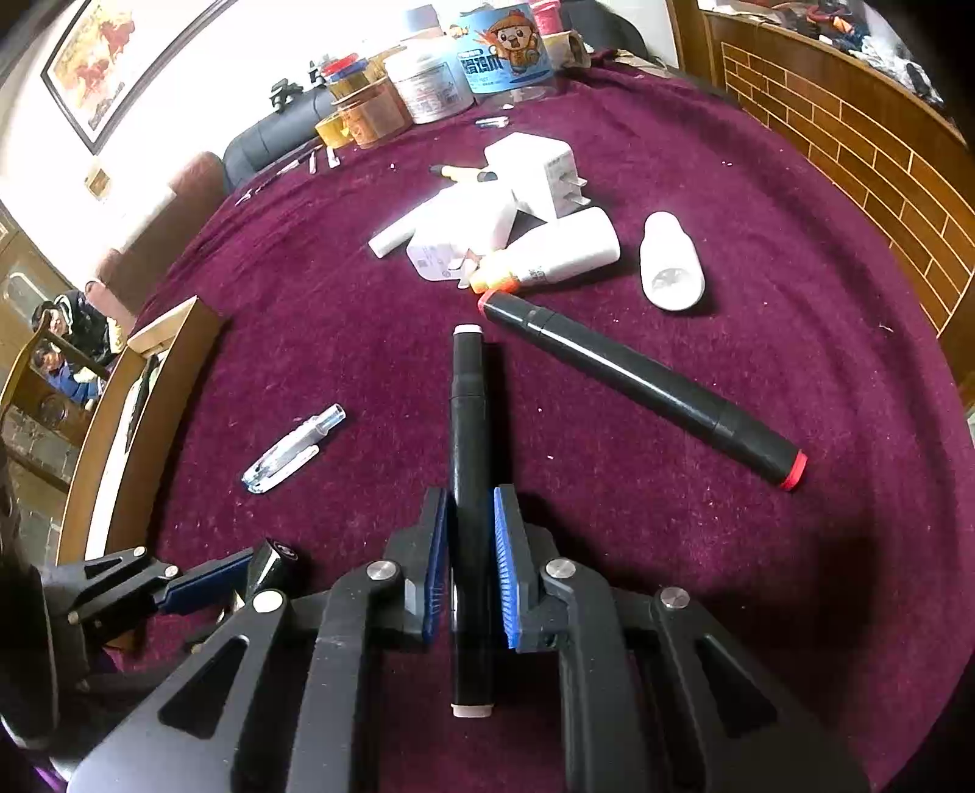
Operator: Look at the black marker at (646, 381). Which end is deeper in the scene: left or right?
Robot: left
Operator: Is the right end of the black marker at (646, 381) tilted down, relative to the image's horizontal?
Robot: yep
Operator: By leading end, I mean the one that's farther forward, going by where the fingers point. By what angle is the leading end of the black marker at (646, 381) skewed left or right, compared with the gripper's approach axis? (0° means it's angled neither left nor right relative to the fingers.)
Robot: left by 46 degrees
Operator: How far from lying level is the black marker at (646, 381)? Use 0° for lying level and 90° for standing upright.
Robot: 0 degrees
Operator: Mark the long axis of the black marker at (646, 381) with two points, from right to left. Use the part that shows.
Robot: (799, 479) and (480, 298)
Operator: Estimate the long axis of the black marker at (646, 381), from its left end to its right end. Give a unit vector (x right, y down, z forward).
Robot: [0.71, 0.48, -0.52]
